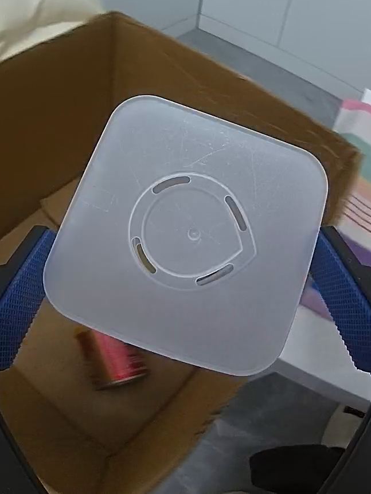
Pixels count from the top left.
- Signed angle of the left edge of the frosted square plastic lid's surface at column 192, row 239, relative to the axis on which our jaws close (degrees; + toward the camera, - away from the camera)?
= 2
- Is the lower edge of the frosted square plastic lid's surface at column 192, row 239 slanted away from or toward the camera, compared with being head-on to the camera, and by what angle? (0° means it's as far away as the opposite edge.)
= 2 degrees toward.
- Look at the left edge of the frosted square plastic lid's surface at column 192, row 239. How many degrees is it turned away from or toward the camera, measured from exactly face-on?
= 5 degrees toward.
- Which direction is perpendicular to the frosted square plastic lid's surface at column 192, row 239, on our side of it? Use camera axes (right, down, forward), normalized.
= [0.06, -0.02, -1.00]
